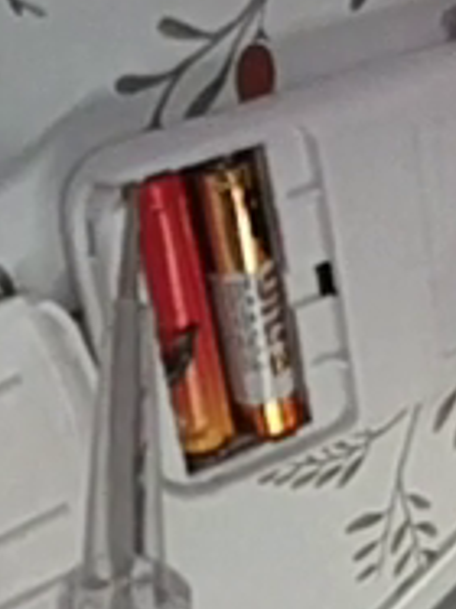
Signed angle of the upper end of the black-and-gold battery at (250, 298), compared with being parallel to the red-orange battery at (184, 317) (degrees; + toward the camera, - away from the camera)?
0

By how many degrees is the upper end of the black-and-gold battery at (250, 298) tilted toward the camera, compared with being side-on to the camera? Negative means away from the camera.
21

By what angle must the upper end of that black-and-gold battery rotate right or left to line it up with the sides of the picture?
Turn it right by 9°.

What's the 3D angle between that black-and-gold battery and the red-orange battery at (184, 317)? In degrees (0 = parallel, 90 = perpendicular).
0°.

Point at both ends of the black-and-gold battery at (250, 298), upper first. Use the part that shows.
(226, 157) and (272, 439)

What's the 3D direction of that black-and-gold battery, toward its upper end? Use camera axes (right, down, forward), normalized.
x=-0.16, y=-0.92, z=-0.35

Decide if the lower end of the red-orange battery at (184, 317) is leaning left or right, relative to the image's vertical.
Right.

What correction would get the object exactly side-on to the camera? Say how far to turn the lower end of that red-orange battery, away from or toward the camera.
Turn it toward the camera by 21°.

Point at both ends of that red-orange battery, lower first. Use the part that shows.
(210, 458) and (157, 176)

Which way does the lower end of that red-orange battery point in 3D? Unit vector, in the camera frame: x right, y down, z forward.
x=0.16, y=0.92, z=0.35

